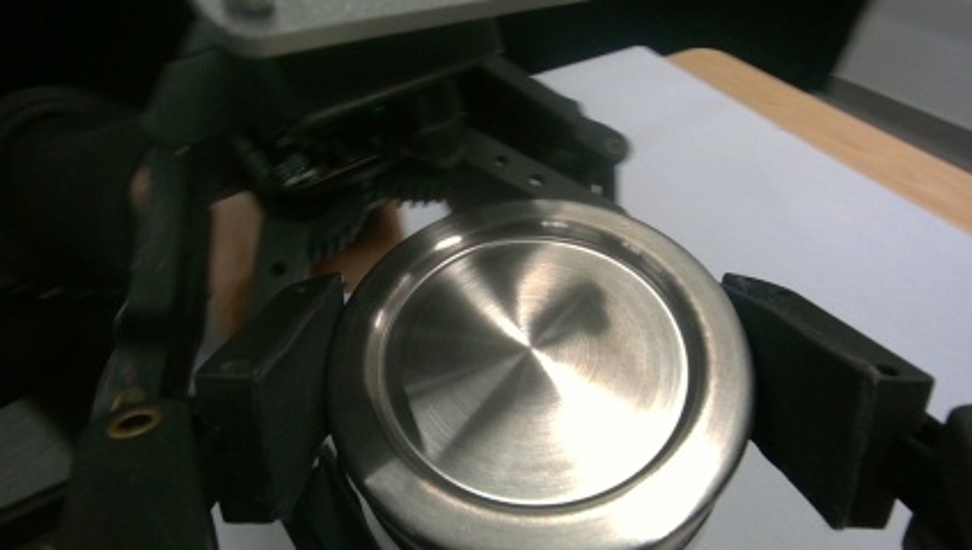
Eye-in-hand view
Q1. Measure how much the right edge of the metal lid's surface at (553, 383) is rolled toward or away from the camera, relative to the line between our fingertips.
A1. 2 degrees toward

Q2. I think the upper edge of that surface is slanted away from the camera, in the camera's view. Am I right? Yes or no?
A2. Yes

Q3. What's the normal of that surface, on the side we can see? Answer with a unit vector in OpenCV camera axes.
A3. (-0.03, -0.50, -0.87)

